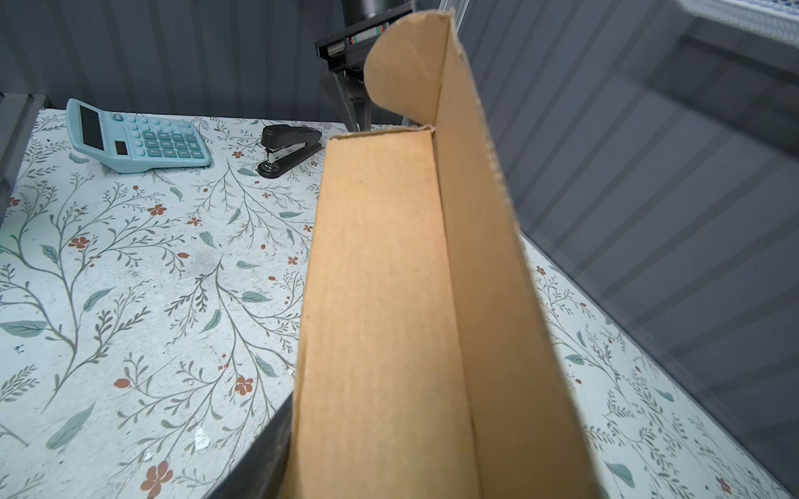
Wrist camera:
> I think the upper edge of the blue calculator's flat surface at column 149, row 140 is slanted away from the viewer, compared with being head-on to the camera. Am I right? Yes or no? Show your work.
Normal (right, down, forward): x=0.43, y=-0.70, z=-0.58
Result: yes
